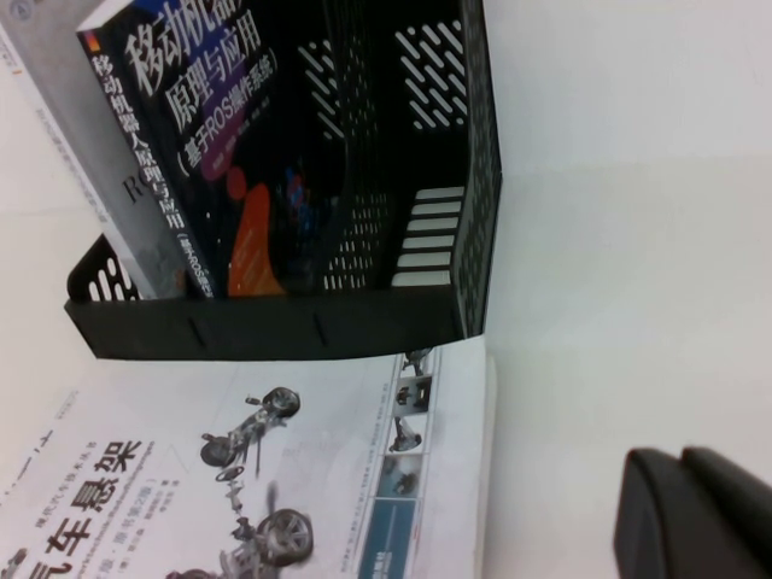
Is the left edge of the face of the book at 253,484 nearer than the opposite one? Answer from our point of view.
no
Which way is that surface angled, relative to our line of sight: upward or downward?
up
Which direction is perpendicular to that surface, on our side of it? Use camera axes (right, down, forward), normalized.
[-0.20, -0.77, -0.61]
